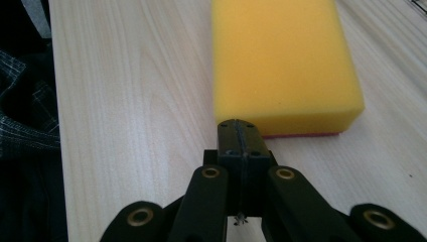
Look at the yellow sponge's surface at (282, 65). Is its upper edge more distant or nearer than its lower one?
More distant.
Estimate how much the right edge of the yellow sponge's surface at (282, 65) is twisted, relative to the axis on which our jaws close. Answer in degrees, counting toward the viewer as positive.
9
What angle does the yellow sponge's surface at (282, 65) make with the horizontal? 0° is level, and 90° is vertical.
1°.
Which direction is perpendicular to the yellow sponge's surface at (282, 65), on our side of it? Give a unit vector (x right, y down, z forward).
x=-0.14, y=-0.35, z=-0.93
